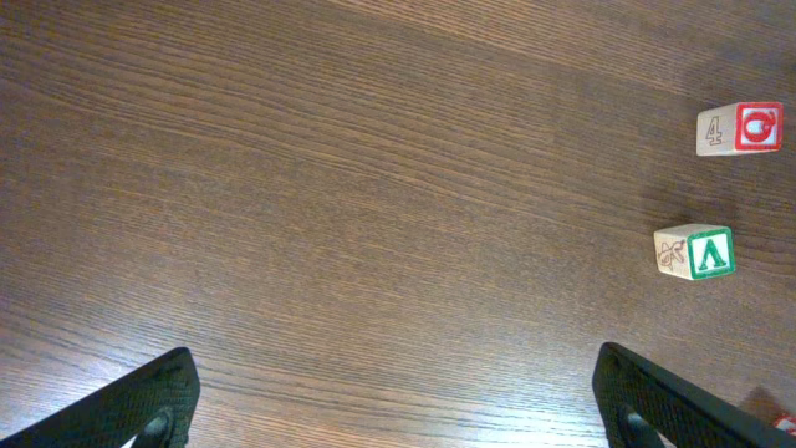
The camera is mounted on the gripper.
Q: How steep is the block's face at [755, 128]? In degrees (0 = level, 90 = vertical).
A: 0°
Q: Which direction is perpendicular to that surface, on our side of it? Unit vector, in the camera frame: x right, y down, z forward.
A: [0.05, 0.07, -1.00]
